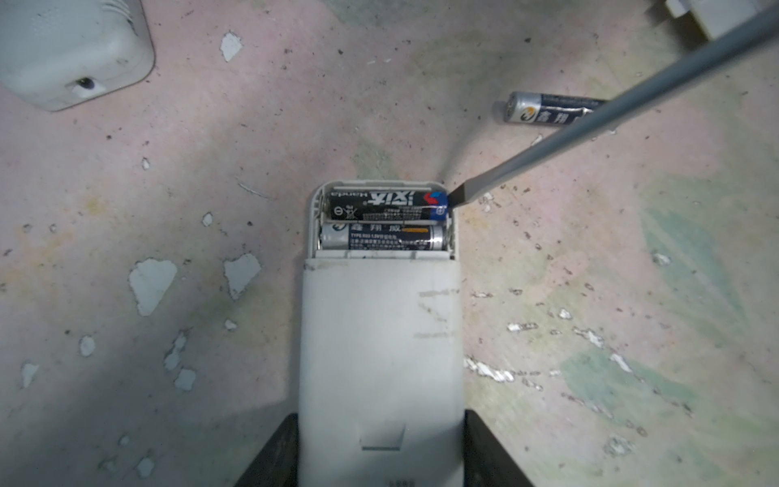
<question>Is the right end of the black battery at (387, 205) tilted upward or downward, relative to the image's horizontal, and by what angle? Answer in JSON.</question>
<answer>{"direction": "up", "degrees": 1}</answer>
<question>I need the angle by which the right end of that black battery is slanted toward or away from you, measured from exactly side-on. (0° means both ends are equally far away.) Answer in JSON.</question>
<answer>{"direction": "away", "degrees": 1}</answer>
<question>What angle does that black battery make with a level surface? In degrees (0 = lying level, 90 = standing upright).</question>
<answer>0 deg.</answer>
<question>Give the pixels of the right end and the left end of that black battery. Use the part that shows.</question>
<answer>(447, 204) and (328, 206)</answer>
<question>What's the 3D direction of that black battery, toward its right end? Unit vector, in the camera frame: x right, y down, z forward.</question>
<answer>[1.00, -0.01, 0.03]</answer>
